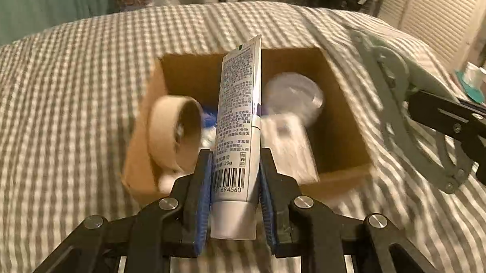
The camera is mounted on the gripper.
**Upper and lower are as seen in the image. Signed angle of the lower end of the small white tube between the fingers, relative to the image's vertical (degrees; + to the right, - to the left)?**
-3

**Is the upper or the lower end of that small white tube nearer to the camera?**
lower

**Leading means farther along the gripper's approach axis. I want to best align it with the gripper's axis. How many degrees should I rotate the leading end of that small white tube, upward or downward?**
turn it down by 43 degrees

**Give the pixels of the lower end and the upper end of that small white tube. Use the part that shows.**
<232, 239> and <243, 34>

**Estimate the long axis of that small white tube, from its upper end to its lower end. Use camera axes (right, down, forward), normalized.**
(-0.04, 0.92, -0.38)

